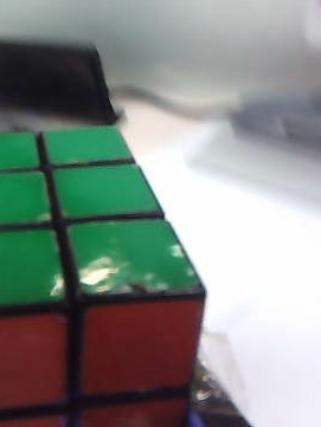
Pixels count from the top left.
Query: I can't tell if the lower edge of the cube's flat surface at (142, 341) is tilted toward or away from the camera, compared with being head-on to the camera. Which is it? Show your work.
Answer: Normal (right, down, forward): [0.32, 0.50, -0.81]
Result: away from the camera
